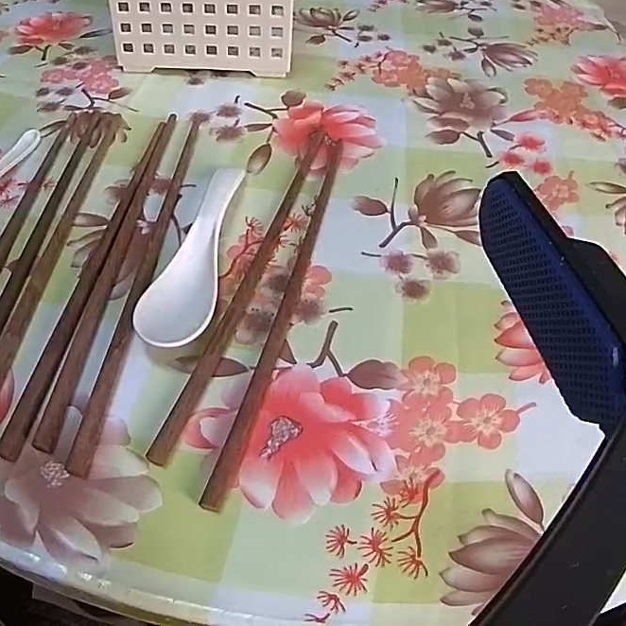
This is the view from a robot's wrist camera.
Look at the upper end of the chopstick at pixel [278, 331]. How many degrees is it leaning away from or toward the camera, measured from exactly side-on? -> 36° away from the camera
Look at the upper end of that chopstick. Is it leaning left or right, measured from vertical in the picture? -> right
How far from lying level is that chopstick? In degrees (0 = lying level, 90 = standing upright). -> 1°
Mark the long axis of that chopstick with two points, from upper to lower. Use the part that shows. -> [338, 146] and [208, 509]
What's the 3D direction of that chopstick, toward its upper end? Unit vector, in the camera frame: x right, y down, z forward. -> [0.22, -0.79, 0.57]
